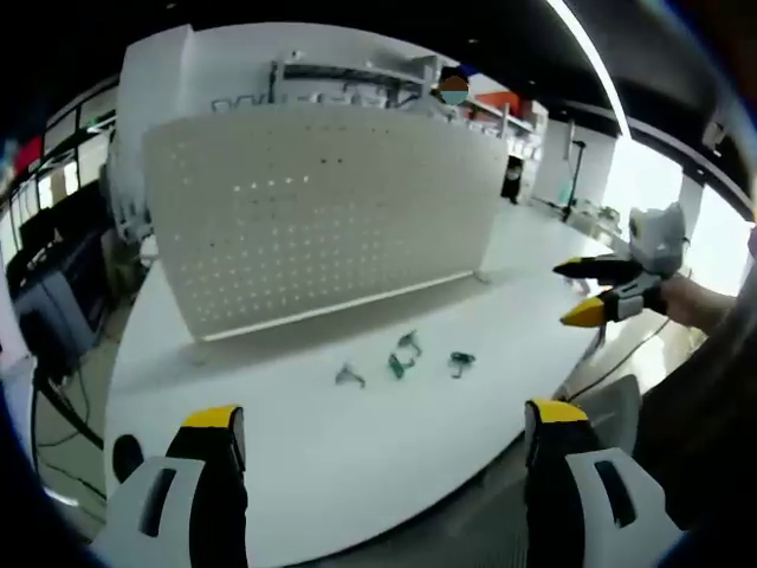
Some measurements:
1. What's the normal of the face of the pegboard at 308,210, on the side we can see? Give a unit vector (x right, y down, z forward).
(0.47, 0.51, -0.72)
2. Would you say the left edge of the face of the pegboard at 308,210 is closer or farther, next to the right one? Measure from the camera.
closer
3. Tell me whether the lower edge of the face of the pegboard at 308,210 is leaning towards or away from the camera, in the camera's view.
away
